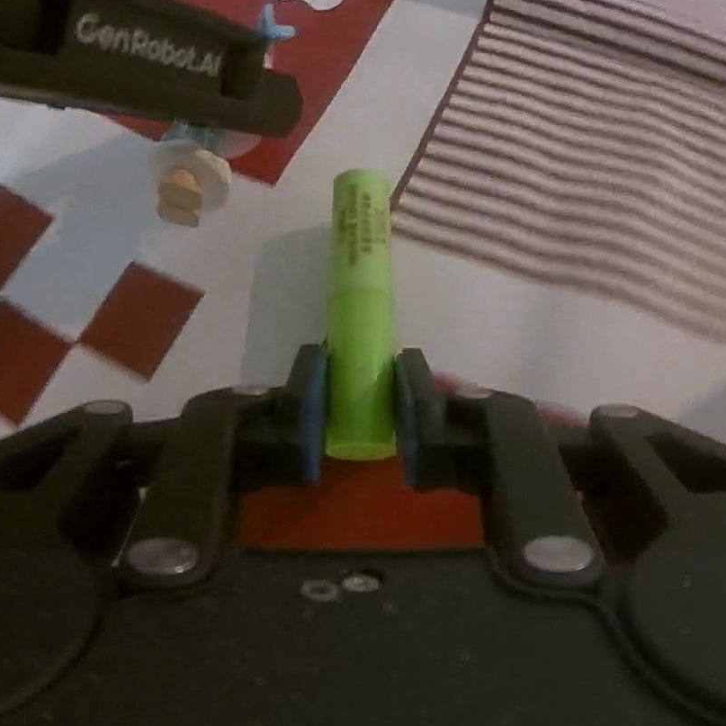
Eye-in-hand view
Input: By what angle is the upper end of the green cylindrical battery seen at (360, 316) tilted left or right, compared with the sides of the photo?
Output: 1 degree right
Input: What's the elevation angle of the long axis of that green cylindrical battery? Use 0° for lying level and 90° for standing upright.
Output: 3 degrees
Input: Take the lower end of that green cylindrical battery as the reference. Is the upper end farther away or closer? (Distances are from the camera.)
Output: farther away
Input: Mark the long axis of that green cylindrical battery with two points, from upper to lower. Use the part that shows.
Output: (364, 169) and (356, 461)
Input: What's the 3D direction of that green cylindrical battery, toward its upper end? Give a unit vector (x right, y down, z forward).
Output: [0.02, -0.91, 0.41]
